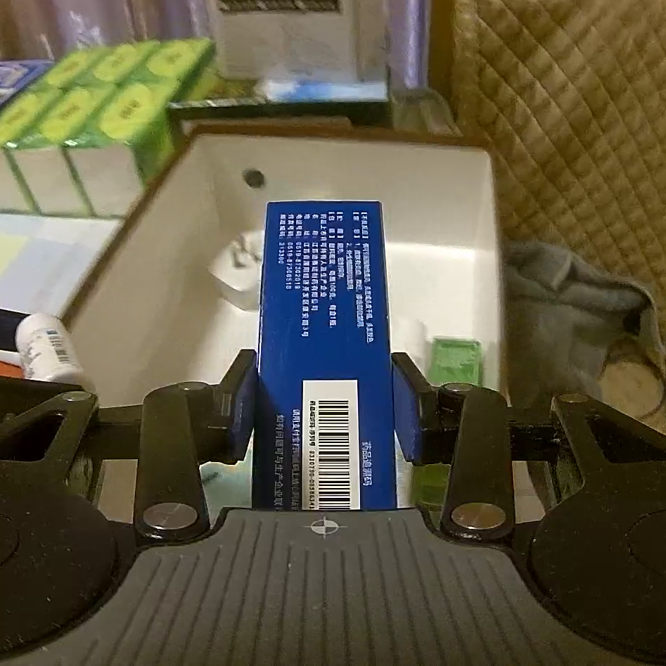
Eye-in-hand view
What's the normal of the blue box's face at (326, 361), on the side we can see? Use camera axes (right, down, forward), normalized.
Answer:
x=-0.02, y=-0.38, z=-0.92
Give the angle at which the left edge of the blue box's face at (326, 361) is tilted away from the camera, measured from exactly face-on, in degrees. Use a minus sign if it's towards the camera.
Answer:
2
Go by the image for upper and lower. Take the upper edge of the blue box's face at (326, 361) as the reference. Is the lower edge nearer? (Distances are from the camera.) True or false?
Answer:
True.
